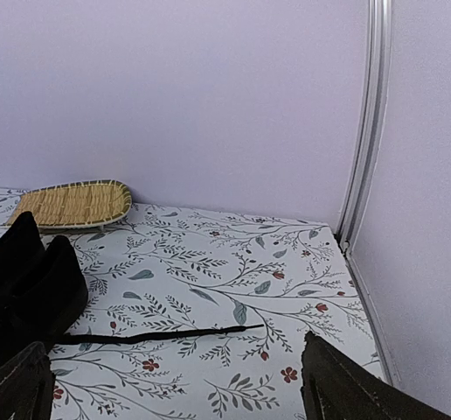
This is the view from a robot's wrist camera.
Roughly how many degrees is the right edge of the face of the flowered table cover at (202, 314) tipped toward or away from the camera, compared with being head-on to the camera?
Away by 5°.

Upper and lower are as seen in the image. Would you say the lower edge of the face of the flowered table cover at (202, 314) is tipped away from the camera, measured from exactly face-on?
Nope.

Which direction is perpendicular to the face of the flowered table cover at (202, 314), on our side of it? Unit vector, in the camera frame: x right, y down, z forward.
(0.08, -0.90, -0.44)

